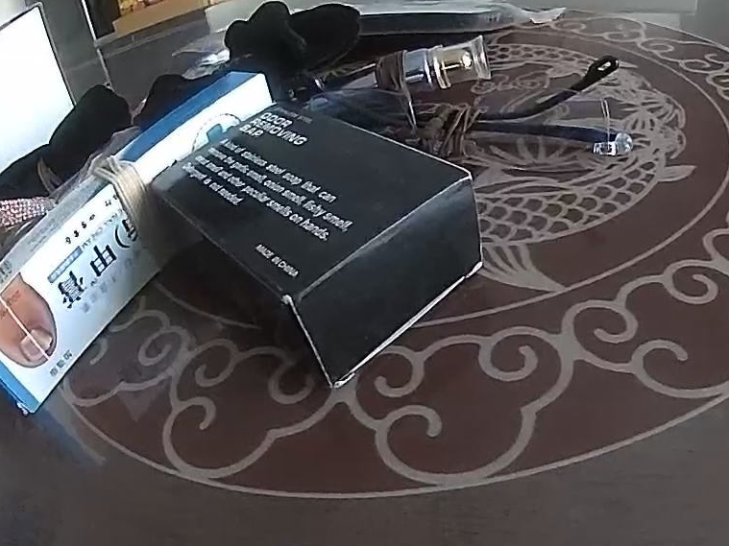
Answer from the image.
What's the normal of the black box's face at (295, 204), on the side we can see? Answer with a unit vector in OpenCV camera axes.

(-0.27, -0.71, -0.65)

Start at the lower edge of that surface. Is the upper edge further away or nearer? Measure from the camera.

Further away

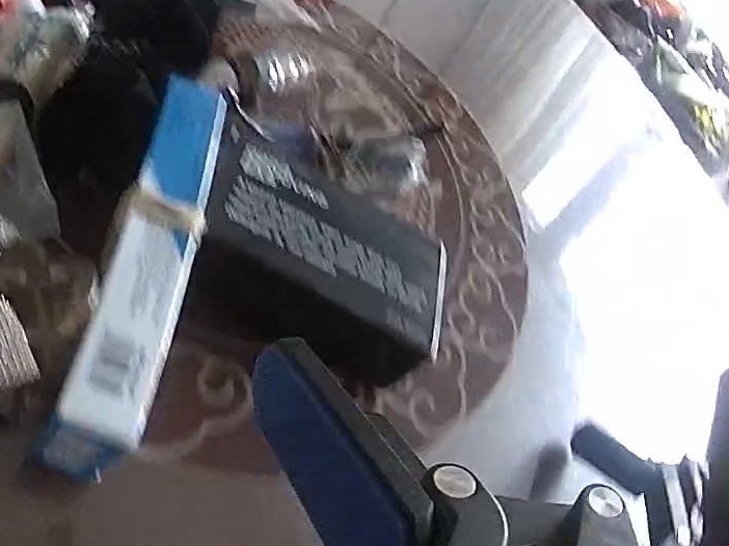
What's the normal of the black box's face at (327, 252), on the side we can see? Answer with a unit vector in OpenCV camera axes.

(0.53, -0.49, -0.69)

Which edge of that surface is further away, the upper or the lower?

The upper edge

